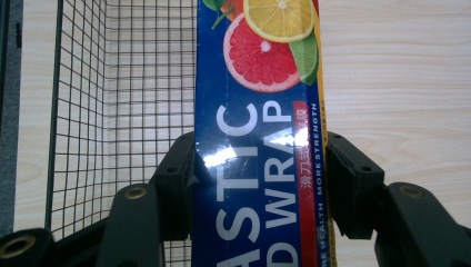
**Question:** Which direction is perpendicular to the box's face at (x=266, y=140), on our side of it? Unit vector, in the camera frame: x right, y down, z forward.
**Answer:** x=0.00, y=-0.18, z=-0.98

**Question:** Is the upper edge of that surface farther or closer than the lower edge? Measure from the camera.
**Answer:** farther

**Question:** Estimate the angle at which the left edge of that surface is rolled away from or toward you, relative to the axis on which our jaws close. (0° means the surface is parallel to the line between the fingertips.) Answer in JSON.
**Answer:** {"direction": "none", "degrees": 0}

